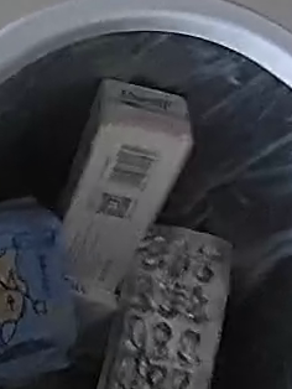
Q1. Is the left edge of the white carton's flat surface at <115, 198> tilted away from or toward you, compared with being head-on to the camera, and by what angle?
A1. 4 degrees toward me

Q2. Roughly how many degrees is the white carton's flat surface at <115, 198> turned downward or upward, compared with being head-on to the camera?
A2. 47 degrees downward

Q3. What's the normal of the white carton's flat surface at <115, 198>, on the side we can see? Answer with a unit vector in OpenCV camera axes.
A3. x=0.07, y=0.73, z=-0.68

